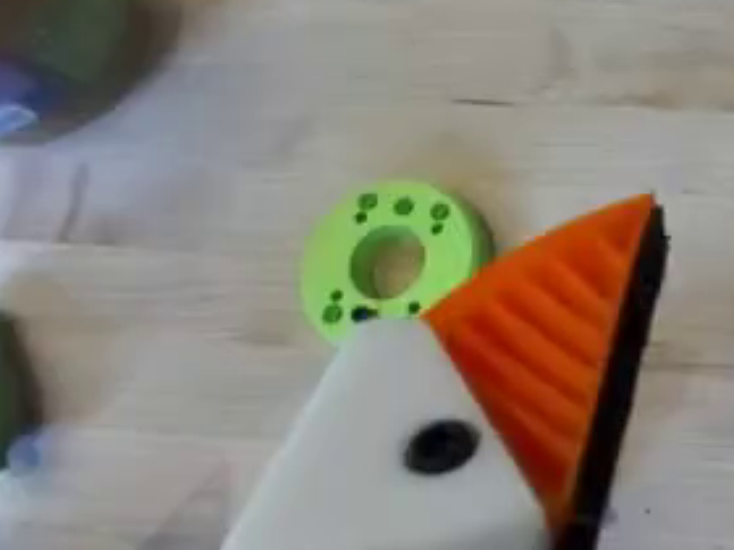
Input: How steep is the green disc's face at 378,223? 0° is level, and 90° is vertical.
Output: 1 deg
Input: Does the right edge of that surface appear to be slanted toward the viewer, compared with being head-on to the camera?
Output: yes
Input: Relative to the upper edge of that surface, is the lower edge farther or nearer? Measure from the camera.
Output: nearer
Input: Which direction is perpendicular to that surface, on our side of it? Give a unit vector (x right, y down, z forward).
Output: [-0.48, -0.25, -0.84]
